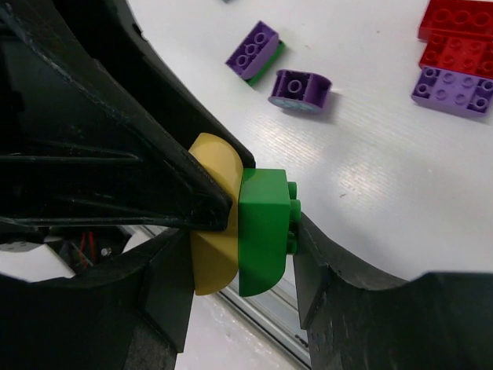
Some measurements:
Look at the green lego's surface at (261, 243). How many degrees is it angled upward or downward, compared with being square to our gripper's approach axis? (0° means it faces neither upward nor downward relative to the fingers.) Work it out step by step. Normal (right, down, forward): x=-0.07, y=0.40, z=-0.92
Fingers: x=0.03, y=-0.78, z=0.63
Result: 28° up
